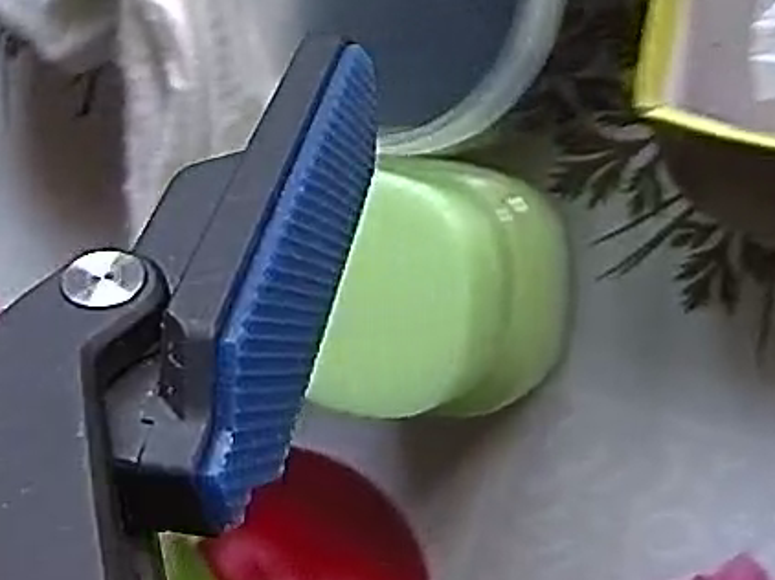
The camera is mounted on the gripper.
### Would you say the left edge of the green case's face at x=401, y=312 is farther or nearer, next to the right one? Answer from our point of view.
farther

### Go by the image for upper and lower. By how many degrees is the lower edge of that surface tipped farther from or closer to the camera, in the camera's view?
farther from the camera by 5°

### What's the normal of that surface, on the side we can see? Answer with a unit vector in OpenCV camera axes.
(-0.43, 0.07, -0.90)

